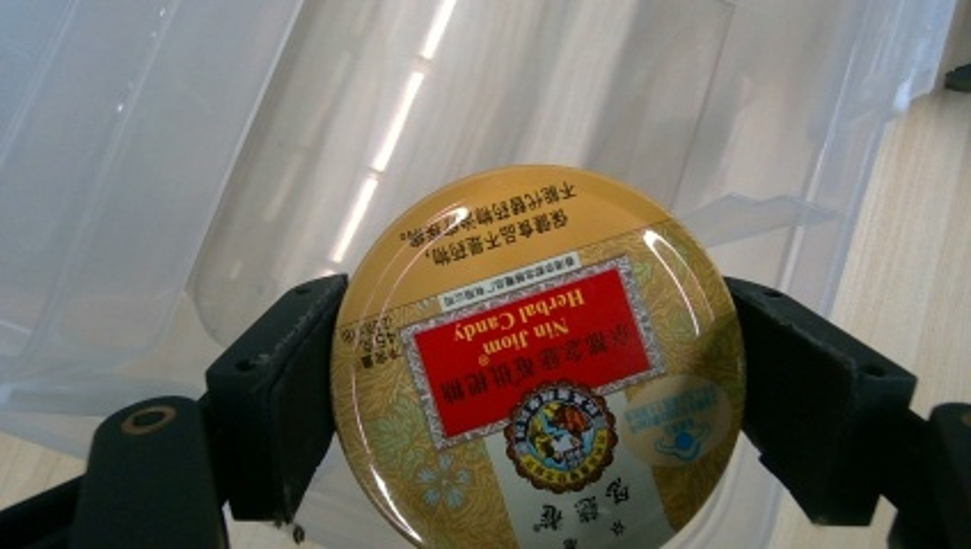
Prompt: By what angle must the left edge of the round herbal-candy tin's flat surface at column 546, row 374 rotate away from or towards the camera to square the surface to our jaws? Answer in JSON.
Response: {"turn": "away", "degrees": 2}

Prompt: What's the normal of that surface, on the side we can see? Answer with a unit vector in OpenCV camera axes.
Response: [0.03, -0.06, -1.00]

